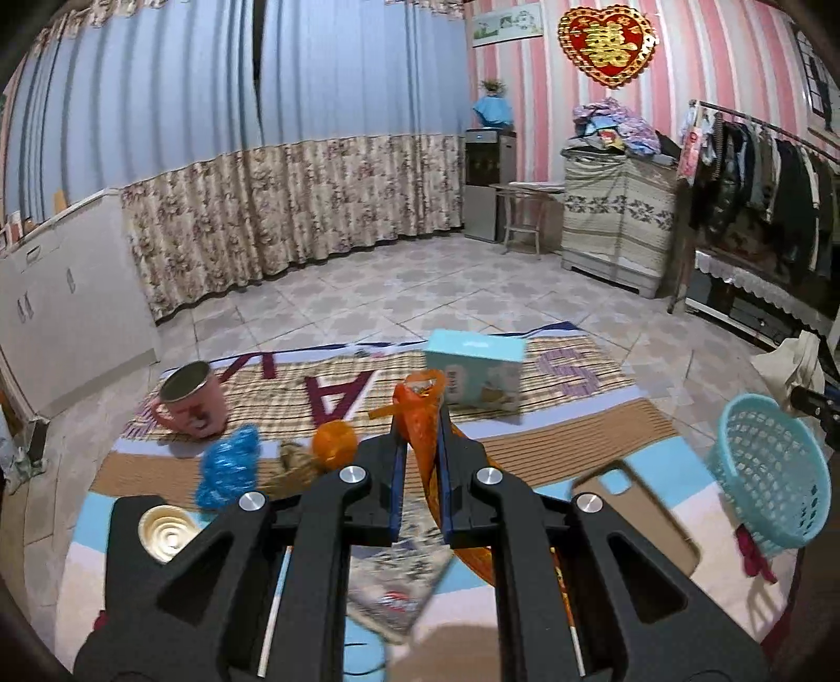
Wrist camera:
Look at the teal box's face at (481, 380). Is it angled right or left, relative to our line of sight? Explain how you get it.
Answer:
Normal (right, down, forward): x=-0.31, y=0.47, z=-0.83
Result: Left
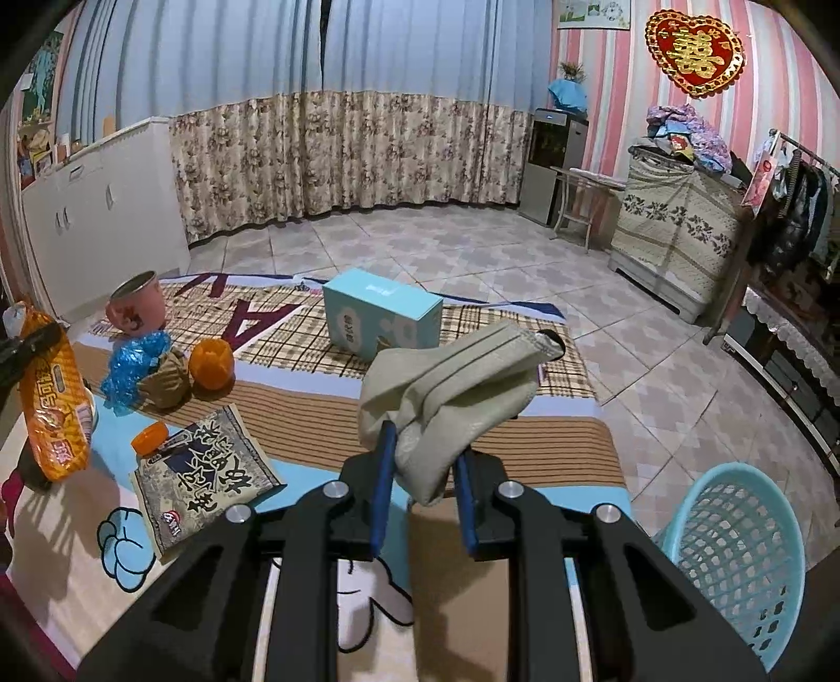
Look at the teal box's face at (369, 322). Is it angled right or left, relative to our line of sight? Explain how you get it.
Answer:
Normal (right, down, forward): x=-0.51, y=0.48, z=-0.71
Result: Left
